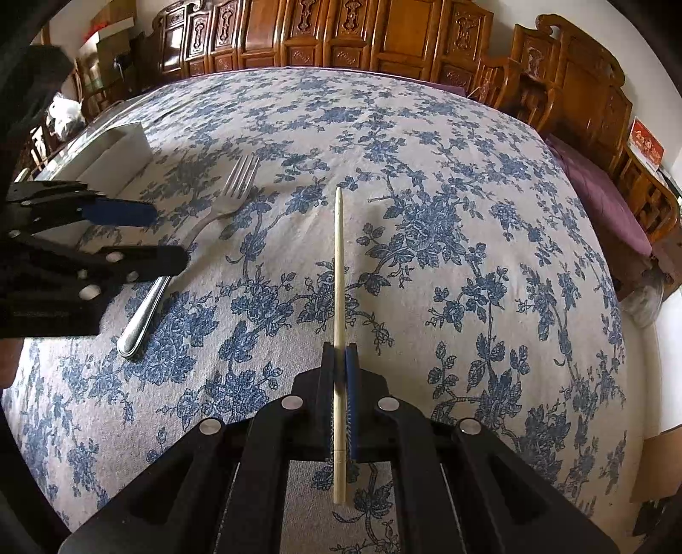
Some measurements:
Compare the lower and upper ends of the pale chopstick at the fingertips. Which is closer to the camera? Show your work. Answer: Ends: upper (338, 187); lower (341, 503)
Axis, lower to upper (right, down, forward): [-0.01, -0.83, 0.55]
Result: the lower end
